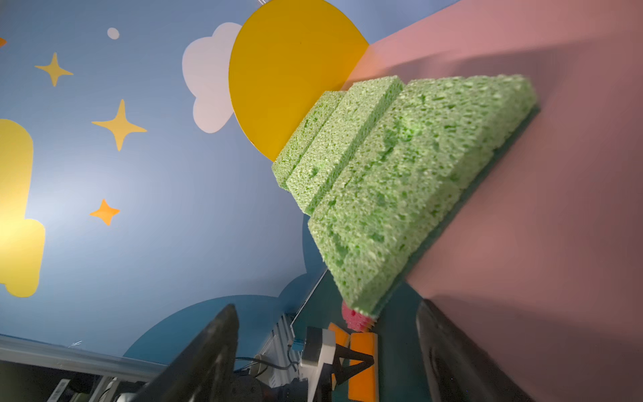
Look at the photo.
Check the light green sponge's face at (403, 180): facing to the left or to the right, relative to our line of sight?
Left.
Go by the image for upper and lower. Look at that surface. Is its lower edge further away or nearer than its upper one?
Nearer.
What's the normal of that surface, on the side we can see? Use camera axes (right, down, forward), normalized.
(-0.72, -0.48, -0.51)
